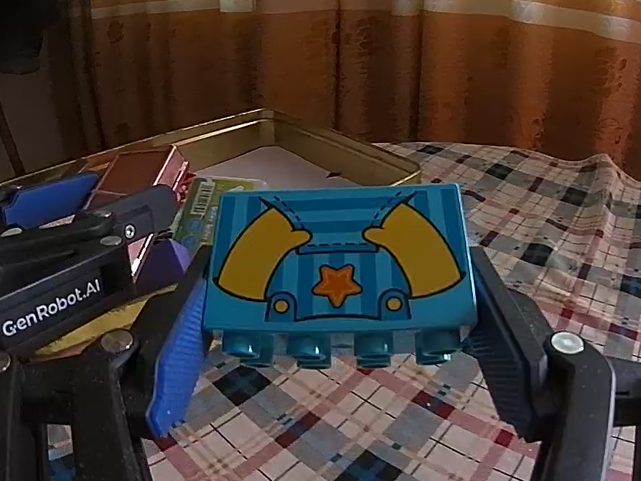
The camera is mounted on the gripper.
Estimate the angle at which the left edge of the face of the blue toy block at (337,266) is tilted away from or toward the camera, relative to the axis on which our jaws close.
4° away from the camera

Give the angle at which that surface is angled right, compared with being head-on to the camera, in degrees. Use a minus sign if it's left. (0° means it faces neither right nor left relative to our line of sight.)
-4

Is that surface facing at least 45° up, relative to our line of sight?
No

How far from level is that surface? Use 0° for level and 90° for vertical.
31°

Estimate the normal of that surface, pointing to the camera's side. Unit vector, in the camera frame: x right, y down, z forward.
[-0.10, -0.42, -0.90]

